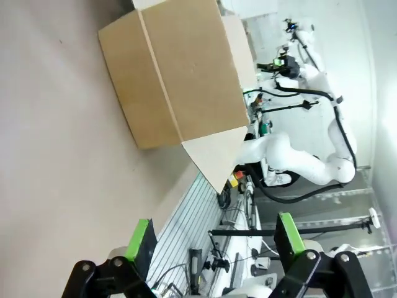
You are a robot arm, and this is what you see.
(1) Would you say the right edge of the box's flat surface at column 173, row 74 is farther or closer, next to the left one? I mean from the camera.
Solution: closer
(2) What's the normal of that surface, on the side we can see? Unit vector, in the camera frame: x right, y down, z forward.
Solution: [-0.20, 0.43, -0.88]
